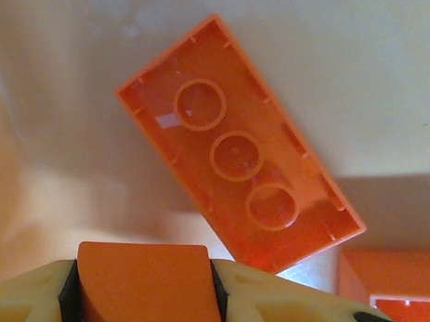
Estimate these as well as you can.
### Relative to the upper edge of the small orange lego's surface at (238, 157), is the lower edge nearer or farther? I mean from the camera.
Farther.

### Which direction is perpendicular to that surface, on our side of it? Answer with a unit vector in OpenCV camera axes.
x=-0.05, y=0.30, z=-0.95

